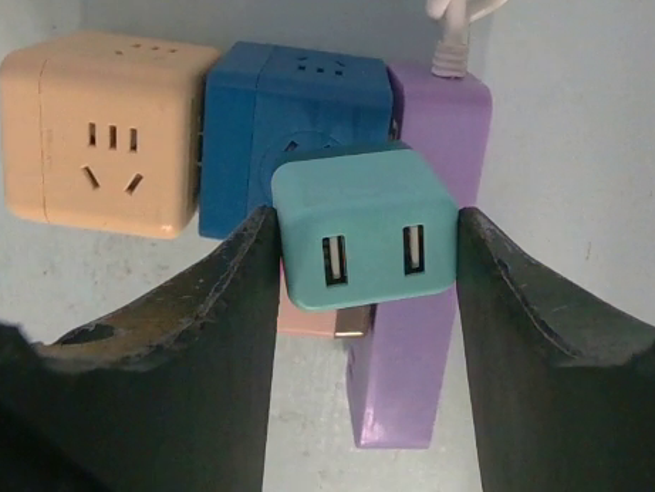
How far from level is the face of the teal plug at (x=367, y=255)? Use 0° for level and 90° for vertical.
7°

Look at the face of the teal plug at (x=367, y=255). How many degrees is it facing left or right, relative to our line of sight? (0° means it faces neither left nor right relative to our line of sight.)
Right by 6°

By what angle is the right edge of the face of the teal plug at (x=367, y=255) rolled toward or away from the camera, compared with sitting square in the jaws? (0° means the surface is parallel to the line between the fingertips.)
Away by 7°

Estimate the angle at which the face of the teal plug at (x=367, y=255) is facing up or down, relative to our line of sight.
Down by 23°

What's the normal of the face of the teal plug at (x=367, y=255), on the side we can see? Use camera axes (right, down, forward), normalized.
x=0.04, y=0.38, z=-0.92

